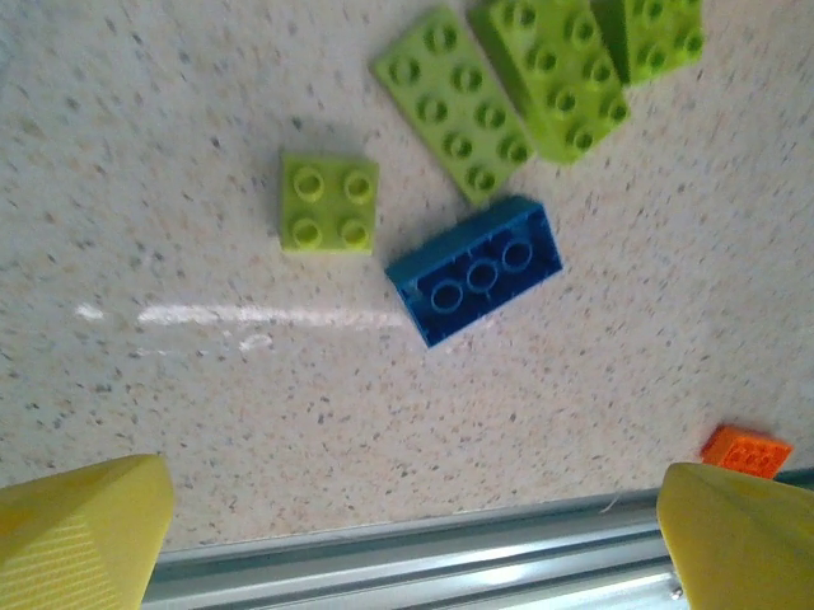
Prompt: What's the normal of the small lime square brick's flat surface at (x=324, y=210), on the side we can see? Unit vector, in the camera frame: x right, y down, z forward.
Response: [0.30, 0.36, -0.88]

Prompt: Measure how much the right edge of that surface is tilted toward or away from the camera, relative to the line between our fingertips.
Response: 19° away

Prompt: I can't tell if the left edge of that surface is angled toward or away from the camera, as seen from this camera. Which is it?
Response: toward

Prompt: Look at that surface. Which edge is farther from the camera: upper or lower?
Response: lower

